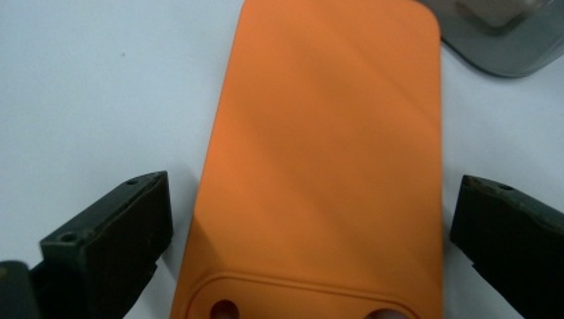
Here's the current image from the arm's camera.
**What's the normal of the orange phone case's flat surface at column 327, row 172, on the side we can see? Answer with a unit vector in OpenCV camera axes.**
x=0.01, y=-0.30, z=-0.95

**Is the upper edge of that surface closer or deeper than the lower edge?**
Deeper

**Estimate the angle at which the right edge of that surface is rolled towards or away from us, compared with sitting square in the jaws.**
0 deg

